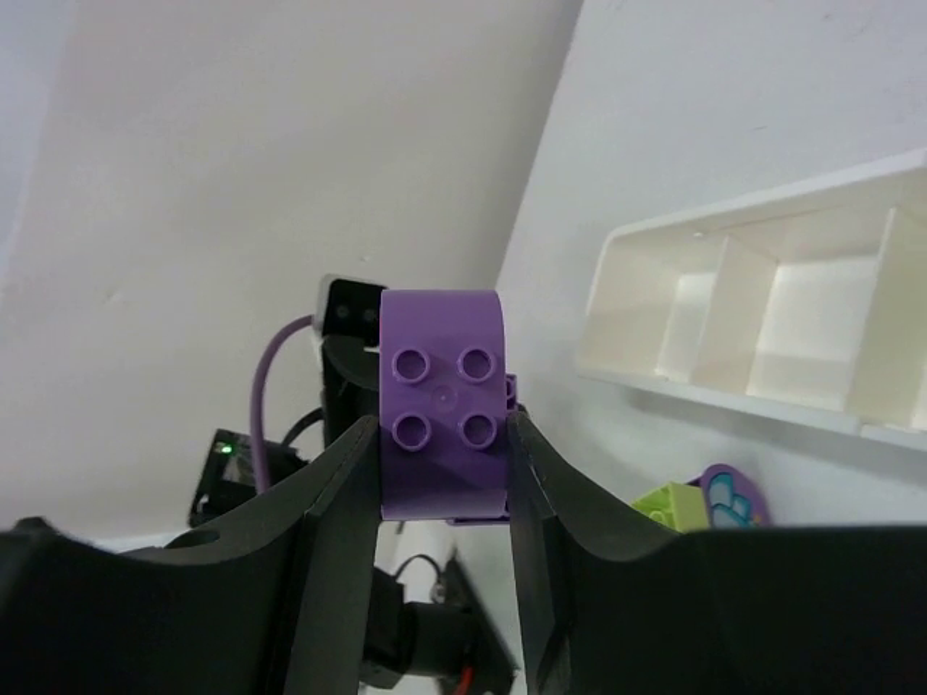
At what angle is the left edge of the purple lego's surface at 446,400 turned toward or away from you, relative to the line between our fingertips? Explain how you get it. Normal (right, down, forward): [0.02, -0.22, -0.98]
Line between the fingertips: [1.00, -0.01, -0.01]
Result: toward by 2°
